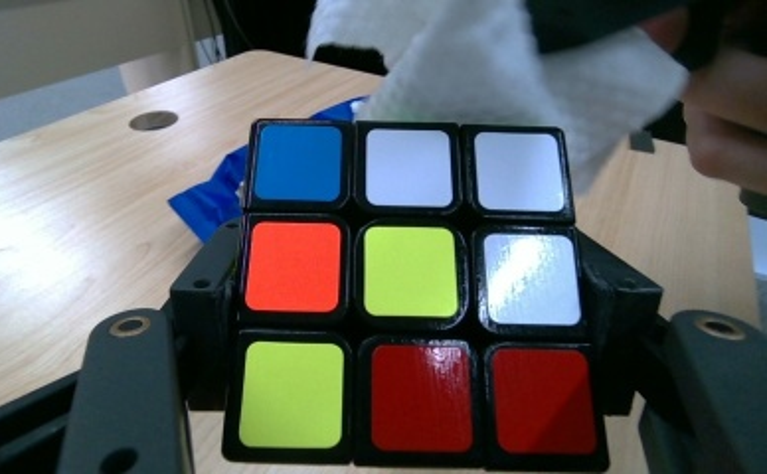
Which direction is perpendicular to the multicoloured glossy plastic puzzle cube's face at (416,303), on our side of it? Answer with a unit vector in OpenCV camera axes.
(0.05, -0.32, -0.95)
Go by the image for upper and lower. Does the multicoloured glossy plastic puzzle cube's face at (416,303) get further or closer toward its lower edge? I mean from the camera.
closer
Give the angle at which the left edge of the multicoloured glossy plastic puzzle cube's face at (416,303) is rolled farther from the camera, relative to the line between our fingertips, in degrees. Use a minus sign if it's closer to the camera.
2
